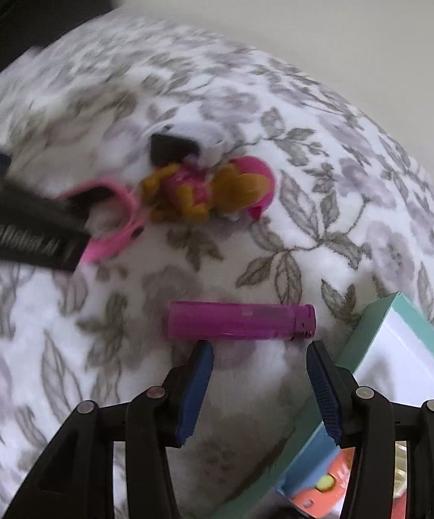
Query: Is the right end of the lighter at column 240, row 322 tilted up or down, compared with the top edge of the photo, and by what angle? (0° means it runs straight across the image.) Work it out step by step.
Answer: Ends: right column 316, row 323; left column 165, row 319
Result: down by 1 degree
